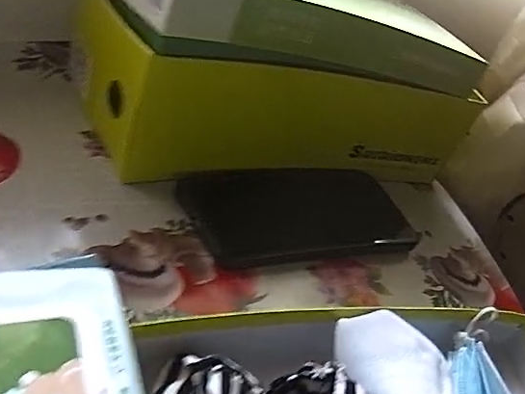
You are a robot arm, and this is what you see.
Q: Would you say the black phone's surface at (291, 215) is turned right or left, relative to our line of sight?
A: Right
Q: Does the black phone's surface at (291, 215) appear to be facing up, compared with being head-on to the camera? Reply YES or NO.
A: YES
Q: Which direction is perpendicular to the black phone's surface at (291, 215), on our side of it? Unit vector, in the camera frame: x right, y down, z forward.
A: x=0.33, y=-0.71, z=-0.62
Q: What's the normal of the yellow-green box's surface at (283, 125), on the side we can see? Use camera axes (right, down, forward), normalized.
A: x=0.40, y=0.69, z=-0.61
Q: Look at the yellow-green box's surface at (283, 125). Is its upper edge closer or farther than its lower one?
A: Closer
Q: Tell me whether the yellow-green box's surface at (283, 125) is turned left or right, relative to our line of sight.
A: Right
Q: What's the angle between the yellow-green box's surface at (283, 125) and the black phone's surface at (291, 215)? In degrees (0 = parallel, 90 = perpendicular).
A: 89°
